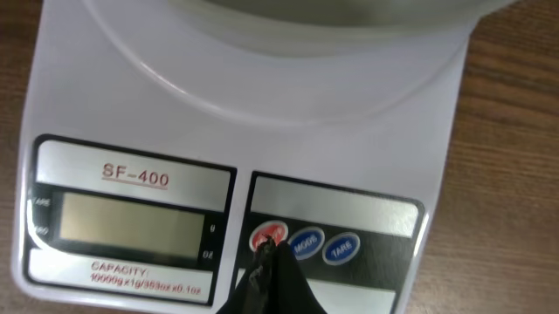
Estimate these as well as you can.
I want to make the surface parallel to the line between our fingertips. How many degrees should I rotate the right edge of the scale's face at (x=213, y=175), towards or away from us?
Turn it 5° towards us.
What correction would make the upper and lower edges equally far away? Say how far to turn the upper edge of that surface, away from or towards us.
Turn it 11° away from us.
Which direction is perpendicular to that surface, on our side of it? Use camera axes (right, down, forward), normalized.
(0.08, 0.12, -0.99)
